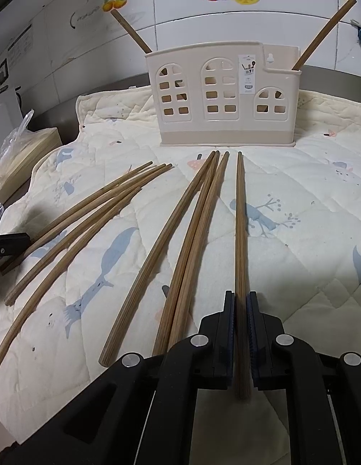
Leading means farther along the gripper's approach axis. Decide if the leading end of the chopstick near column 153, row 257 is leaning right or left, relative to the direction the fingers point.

Right.

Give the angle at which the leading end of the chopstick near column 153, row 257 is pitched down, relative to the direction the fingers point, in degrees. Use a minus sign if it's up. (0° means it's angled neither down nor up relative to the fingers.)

-34

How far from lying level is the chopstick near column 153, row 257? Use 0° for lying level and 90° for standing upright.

0 degrees.

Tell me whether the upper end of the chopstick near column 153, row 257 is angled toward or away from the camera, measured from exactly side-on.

Away from the camera.

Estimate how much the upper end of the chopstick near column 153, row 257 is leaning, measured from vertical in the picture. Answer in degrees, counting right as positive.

27

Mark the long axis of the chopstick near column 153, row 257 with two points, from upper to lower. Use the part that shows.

column 215, row 152 and column 105, row 367

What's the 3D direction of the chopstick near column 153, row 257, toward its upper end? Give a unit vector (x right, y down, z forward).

x=0.36, y=-0.71, z=0.60

